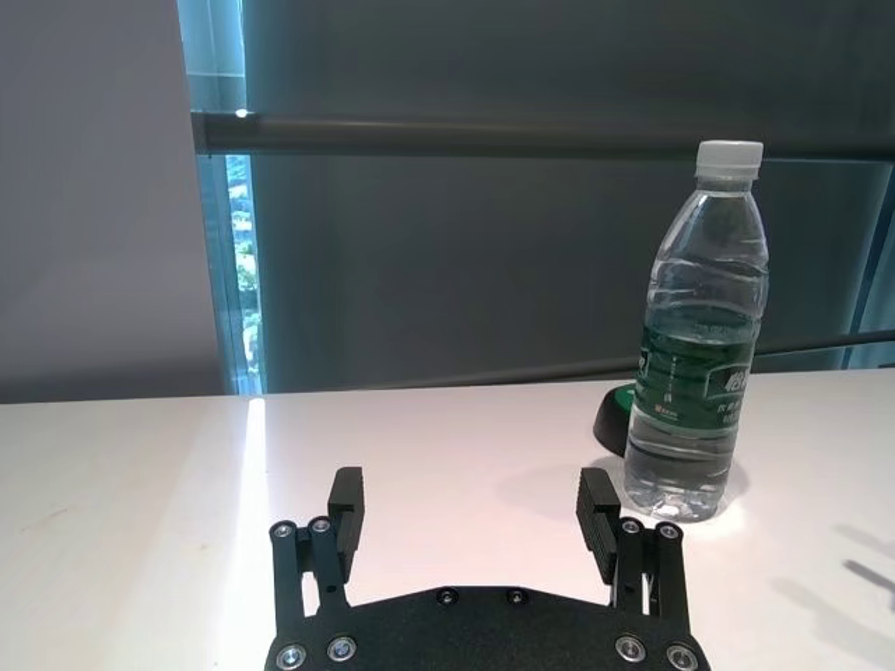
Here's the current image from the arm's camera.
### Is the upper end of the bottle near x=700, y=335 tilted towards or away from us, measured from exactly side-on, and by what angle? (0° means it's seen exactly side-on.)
towards by 14 degrees

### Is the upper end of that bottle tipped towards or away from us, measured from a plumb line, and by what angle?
away by 5 degrees

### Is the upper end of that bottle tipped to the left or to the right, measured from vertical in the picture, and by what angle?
right by 10 degrees

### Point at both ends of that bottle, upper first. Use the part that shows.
x=735, y=142 and x=666, y=518

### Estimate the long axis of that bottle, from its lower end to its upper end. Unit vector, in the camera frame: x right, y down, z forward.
[0.06, -0.96, -0.26]

